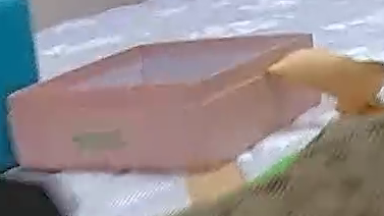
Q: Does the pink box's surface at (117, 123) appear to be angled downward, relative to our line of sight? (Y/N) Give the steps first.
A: Normal (right, down, forward): (-0.55, 0.13, -0.83)
Result: Y
